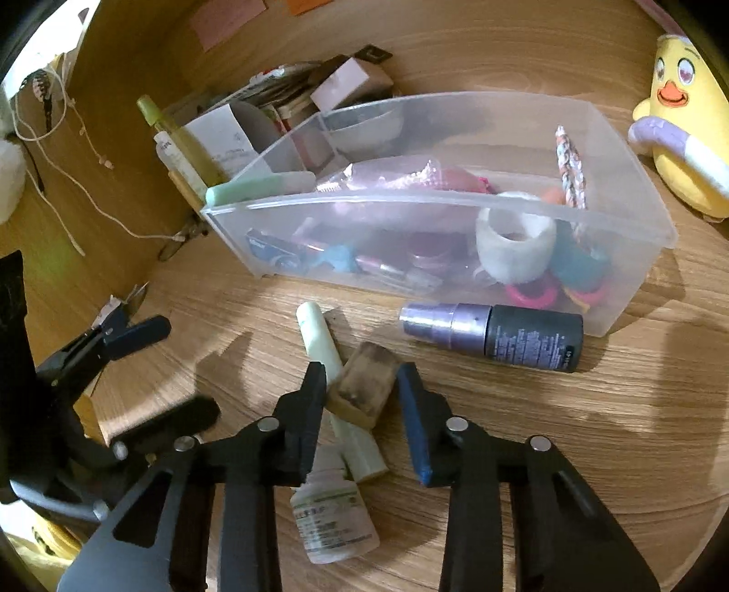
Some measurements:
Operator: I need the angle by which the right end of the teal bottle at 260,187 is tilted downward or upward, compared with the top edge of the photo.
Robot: 10° upward
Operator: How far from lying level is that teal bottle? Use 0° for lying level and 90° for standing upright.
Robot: 29°
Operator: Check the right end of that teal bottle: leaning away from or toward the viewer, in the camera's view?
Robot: away from the viewer
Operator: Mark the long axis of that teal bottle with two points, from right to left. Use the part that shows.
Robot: 315,179 and 205,199
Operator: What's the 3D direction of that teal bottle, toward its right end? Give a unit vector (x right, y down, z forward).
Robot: x=0.77, y=-0.31, z=0.56
